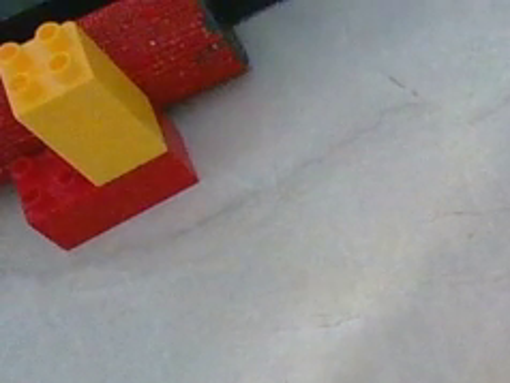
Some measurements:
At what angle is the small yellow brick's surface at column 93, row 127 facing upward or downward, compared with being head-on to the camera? Downward by 38 degrees
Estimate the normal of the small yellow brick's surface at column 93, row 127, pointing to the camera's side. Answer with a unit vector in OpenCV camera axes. [0.25, 0.64, -0.73]
